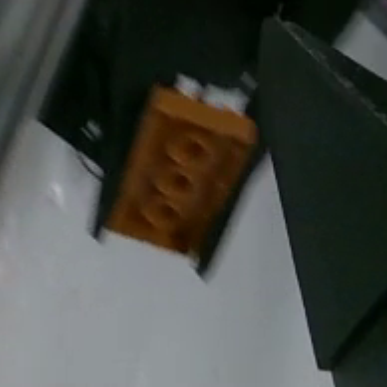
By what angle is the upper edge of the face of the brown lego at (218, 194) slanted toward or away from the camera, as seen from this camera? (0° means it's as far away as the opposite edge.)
41 degrees toward the camera

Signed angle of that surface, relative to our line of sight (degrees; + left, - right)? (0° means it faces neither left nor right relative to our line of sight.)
3

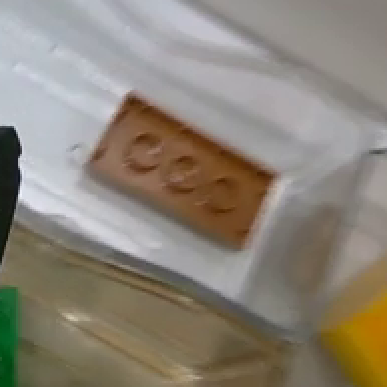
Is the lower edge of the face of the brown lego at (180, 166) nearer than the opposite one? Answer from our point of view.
yes

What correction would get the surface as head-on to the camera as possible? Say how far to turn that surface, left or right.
turn it 13 degrees left

